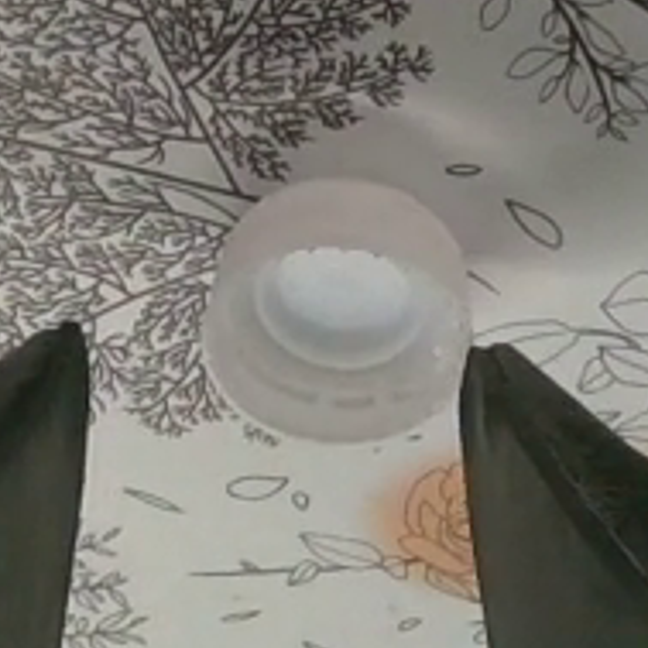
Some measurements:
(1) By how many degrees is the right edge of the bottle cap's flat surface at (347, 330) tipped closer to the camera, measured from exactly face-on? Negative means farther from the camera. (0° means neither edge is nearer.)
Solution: -2
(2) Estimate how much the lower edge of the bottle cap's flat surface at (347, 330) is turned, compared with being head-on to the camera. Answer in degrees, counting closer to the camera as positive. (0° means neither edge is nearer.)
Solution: -31
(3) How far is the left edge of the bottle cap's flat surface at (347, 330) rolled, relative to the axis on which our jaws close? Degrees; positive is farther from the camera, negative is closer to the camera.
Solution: 0
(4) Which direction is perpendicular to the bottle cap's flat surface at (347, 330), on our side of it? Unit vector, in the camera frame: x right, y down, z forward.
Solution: (0.02, 0.51, -0.86)
